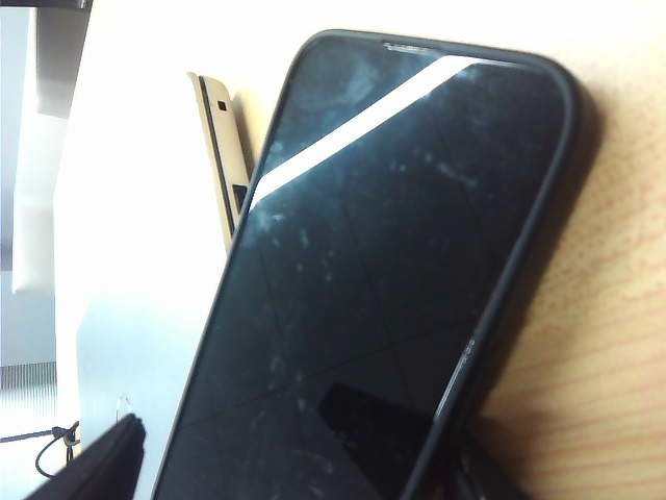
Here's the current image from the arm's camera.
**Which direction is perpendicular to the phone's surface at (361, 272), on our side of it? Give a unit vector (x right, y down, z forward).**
(-0.70, -0.09, -0.71)

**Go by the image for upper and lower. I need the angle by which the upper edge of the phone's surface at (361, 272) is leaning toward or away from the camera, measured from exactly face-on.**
away by 4 degrees

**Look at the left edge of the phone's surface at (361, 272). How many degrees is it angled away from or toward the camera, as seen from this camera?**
away by 41 degrees

